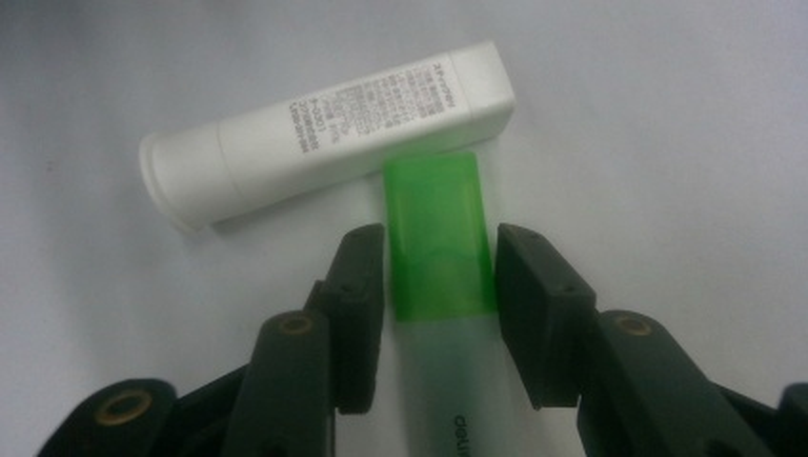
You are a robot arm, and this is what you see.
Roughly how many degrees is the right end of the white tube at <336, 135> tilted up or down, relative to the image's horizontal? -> 18 deg up
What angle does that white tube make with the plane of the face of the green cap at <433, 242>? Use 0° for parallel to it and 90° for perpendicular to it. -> 1 deg
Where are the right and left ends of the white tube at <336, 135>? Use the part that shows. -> <508, 78> and <152, 197>
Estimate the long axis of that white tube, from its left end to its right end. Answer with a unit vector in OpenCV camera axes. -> (0.95, -0.32, 0.04)
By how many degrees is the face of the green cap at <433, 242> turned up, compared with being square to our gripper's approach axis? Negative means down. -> 29
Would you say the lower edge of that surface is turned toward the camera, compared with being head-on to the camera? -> Yes
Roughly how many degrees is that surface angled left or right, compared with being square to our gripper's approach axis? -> 4 deg left
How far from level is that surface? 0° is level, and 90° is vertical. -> 1 deg
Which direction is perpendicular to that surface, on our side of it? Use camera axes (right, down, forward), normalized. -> (-0.05, -0.19, -0.98)
